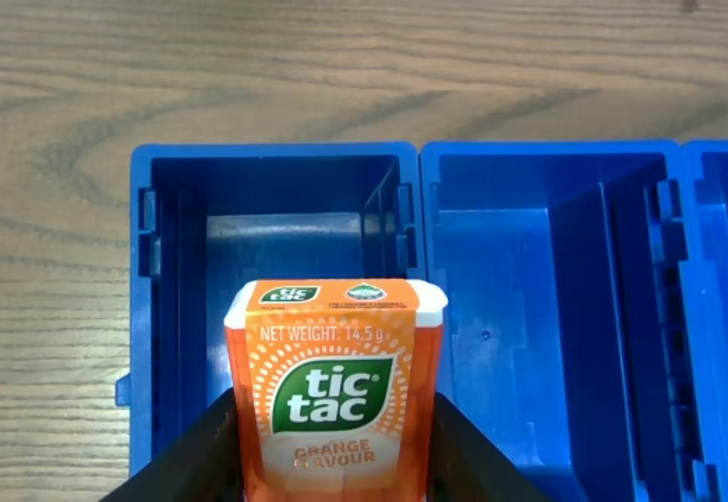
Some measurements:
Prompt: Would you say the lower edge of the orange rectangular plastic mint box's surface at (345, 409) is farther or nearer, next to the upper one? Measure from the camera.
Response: Farther.

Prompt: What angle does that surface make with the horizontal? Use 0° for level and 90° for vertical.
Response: 24°.

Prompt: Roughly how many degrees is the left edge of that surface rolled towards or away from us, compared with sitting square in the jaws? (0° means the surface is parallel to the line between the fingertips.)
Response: 4° towards us.

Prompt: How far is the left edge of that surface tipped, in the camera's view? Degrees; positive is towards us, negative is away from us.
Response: 2

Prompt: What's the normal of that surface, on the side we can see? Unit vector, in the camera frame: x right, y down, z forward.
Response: (0.08, 0.27, -0.96)

